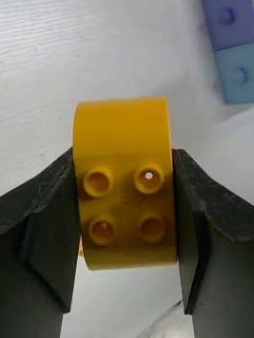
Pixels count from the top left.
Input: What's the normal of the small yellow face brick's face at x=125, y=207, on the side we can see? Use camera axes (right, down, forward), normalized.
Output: x=-0.10, y=0.21, z=-0.97
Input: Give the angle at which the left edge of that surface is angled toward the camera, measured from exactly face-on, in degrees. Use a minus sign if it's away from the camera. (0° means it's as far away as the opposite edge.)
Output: -6
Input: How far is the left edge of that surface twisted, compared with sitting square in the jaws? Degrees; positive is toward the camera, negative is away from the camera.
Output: -3
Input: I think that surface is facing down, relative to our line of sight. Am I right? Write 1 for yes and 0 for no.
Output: 1
